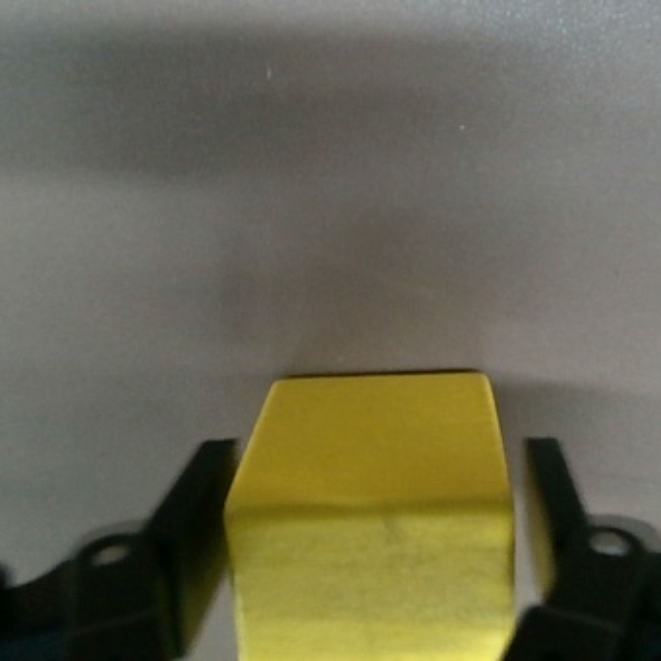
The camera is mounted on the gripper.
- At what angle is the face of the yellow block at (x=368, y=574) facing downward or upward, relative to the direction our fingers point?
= Down by 5°.
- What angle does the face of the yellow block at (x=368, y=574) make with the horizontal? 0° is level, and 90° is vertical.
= 1°.
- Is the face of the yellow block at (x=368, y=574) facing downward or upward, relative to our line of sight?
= Down.
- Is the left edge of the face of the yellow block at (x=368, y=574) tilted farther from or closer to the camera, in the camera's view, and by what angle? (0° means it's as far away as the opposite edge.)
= Farther by 4°.
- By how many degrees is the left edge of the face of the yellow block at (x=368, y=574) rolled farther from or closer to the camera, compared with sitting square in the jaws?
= 0°.
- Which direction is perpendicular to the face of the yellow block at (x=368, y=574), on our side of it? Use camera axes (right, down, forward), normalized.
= (-0.11, 0.37, -0.92)
